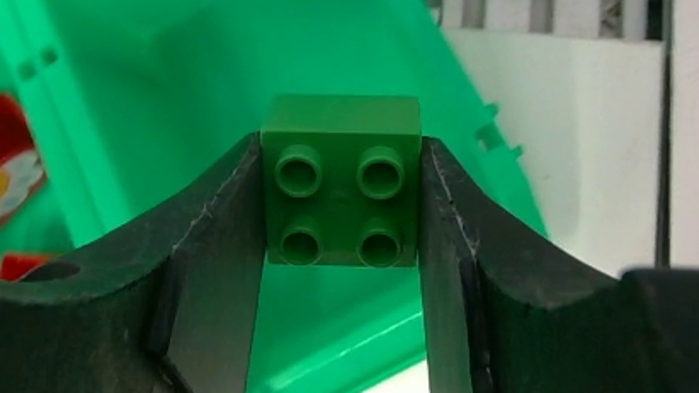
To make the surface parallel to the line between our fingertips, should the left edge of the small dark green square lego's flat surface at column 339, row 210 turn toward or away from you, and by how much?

turn it 2 degrees toward me

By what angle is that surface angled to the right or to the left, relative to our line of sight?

6 degrees to the left

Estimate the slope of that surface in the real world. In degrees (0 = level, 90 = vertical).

27 degrees

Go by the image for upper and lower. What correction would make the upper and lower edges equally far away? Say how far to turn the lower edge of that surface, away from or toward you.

turn it 28 degrees toward me

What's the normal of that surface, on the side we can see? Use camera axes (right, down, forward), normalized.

x=-0.08, y=0.45, z=-0.89

